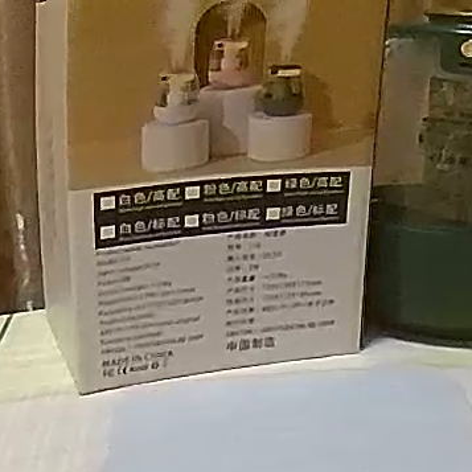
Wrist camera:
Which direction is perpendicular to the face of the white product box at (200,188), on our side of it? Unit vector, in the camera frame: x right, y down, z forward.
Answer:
x=0.25, y=0.21, z=-0.94
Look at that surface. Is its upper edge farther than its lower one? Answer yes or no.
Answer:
No
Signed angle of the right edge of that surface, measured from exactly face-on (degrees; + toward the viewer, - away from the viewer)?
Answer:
-13
